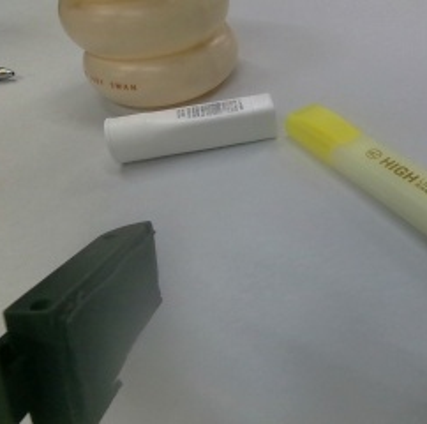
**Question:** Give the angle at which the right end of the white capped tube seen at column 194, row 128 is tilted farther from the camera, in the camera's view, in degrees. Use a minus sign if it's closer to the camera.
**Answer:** -3

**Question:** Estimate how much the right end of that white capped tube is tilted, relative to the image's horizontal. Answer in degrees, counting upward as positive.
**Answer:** 10

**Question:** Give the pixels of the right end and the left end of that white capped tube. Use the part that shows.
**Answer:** column 275, row 113 and column 107, row 144

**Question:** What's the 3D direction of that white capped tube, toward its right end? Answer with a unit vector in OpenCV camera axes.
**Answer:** [0.98, -0.21, -0.05]

